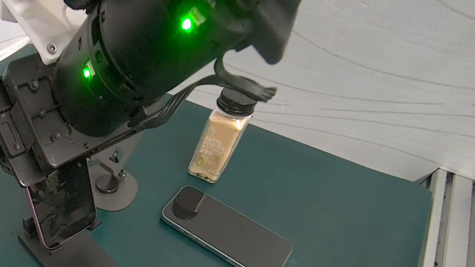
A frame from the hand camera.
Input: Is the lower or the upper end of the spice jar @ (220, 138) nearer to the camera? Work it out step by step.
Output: Ends: lower (200, 179); upper (242, 93)
Axis, upper to lower (right, down, forward): (-0.37, 0.81, 0.45)
Result: The upper end
